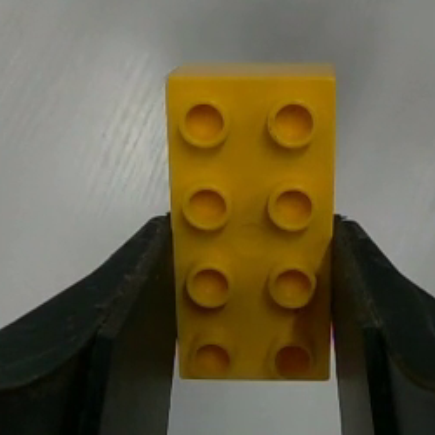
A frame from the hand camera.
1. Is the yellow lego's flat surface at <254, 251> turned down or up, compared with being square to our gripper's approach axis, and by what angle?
37° up.
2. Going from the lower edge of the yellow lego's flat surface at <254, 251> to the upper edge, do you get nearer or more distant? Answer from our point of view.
Nearer.
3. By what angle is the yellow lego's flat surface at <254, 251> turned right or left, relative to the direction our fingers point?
1° right.
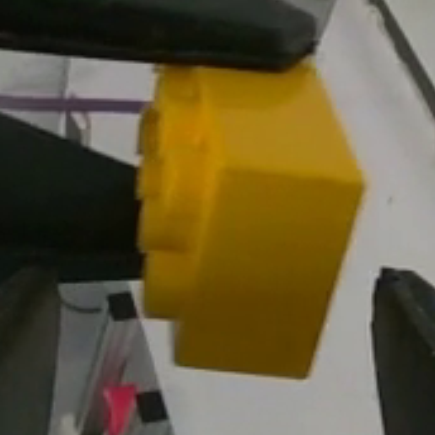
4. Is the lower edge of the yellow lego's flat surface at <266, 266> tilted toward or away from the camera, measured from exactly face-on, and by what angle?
34° away.
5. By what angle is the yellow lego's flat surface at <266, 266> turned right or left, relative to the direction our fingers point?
5° right.
